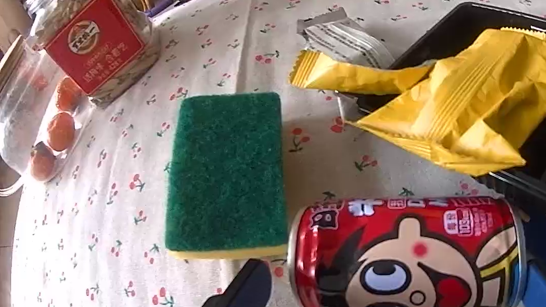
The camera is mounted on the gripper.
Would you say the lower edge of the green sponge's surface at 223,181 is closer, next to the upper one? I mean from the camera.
yes
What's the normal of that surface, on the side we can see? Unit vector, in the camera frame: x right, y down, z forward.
x=-0.03, y=-0.51, z=-0.86
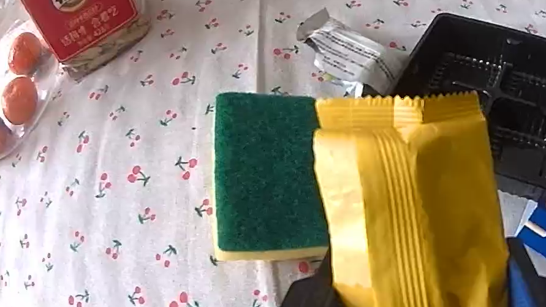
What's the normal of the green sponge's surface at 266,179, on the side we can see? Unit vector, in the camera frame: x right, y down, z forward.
x=0.16, y=-0.48, z=-0.86
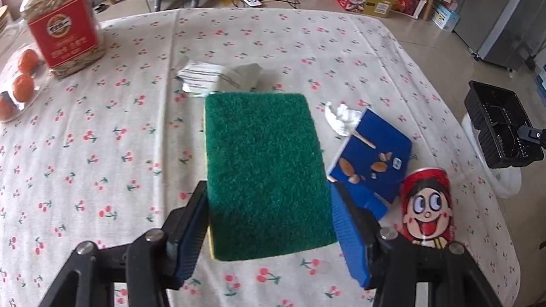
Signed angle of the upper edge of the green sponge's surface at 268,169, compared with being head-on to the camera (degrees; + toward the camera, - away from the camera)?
-18
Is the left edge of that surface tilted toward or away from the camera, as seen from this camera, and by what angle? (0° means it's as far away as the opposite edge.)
toward by 11°
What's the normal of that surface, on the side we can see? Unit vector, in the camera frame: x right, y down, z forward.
x=0.20, y=-0.37, z=-0.91
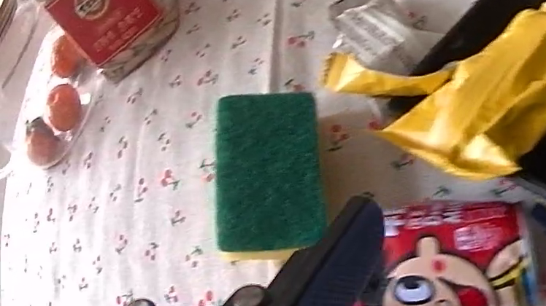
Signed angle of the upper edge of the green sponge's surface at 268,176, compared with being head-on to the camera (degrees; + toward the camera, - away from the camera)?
-24
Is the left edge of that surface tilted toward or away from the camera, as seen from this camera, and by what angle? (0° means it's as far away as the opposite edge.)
away by 11°
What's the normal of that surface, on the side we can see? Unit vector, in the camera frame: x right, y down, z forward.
x=-0.15, y=-0.44, z=-0.88
